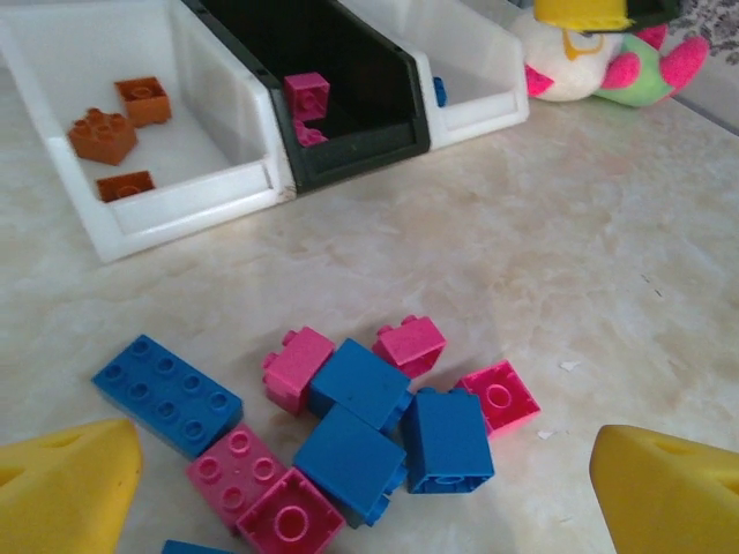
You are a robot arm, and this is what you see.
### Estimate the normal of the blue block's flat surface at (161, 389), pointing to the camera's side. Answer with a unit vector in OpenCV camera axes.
(0.18, -0.61, -0.77)

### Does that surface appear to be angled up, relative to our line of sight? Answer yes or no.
Yes.

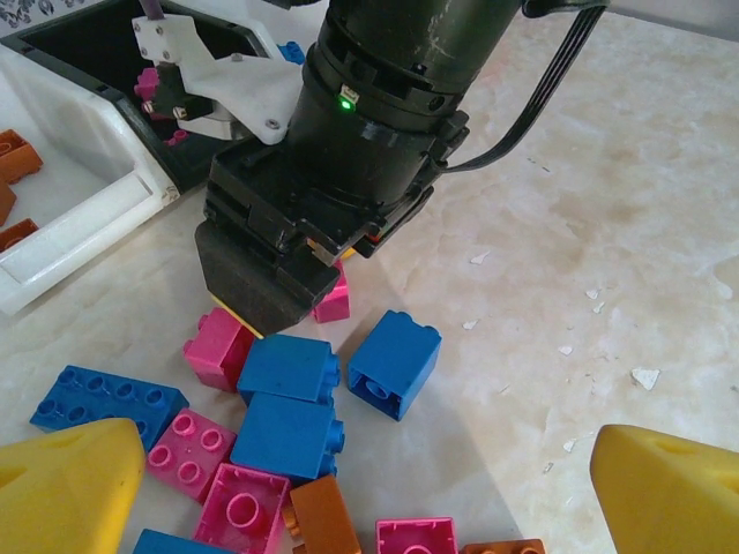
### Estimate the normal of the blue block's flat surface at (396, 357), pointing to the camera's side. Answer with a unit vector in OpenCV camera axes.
(0.01, -0.62, -0.78)

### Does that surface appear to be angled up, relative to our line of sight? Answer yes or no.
Yes.

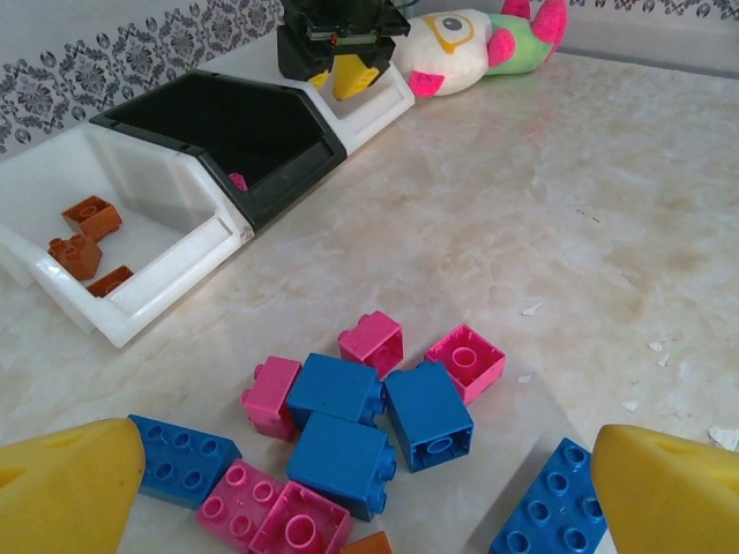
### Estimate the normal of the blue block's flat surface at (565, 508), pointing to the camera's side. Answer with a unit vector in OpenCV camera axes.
(-0.10, -0.74, -0.67)

